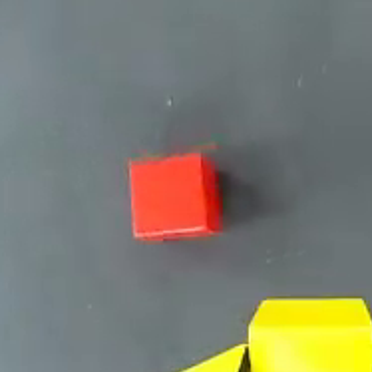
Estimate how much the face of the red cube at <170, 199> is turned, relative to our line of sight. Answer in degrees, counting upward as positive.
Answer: 6
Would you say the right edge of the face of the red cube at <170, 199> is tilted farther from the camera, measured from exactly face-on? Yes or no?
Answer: no
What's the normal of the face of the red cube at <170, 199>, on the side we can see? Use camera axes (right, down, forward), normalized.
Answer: [-0.25, -0.13, -0.96]
